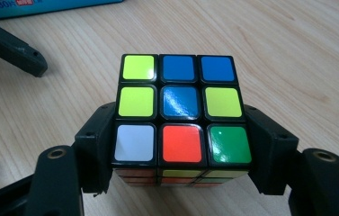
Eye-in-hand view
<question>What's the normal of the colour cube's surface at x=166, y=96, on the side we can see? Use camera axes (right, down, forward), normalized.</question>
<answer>x=0.06, y=-0.44, z=-0.89</answer>
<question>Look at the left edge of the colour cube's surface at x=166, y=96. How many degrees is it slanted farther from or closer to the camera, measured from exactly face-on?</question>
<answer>3° closer</answer>
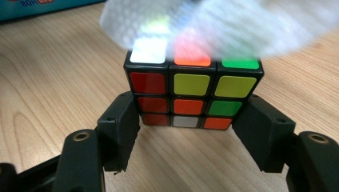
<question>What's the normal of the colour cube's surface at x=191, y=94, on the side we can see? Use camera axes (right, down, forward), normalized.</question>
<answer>x=-0.07, y=0.81, z=-0.58</answer>
